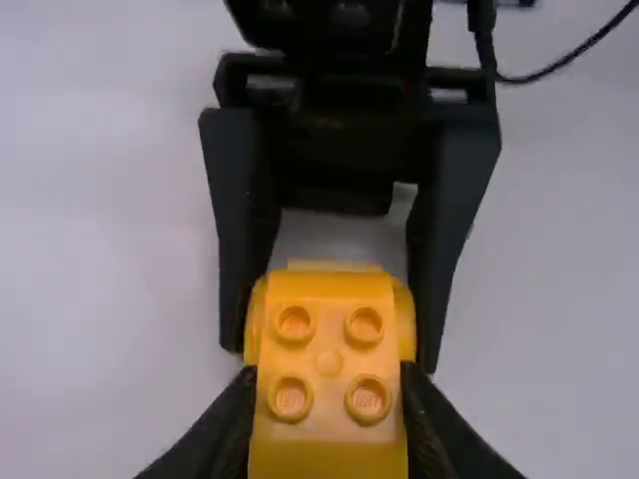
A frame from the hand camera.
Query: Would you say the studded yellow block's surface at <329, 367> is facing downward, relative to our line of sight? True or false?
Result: False
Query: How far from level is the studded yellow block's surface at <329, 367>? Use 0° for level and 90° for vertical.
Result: 3 deg
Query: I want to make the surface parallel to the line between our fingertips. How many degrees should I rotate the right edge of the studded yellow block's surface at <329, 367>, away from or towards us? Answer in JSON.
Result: {"turn": "towards", "degrees": 1}
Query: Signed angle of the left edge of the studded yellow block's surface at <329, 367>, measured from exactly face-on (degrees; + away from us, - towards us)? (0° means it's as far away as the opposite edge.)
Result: -1
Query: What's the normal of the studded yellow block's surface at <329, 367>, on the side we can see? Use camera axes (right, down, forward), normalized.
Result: (0.00, -0.56, -0.83)
